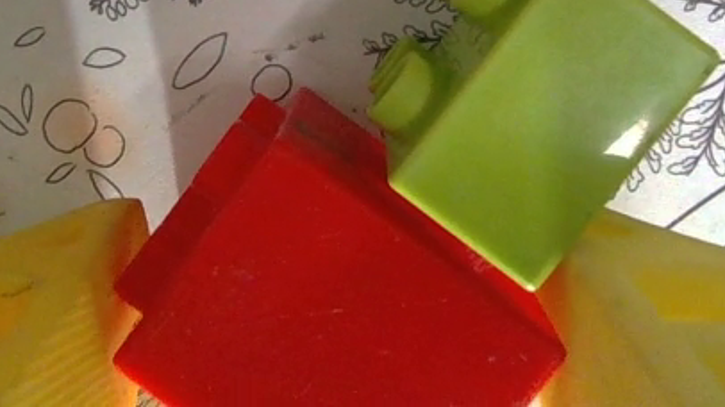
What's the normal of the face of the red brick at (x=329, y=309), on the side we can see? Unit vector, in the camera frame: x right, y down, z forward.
(0.03, 0.33, -0.94)
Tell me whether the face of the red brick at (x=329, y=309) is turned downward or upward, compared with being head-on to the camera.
downward
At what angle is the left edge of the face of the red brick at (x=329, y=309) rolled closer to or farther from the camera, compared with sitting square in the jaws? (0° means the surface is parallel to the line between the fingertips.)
1° farther from the camera
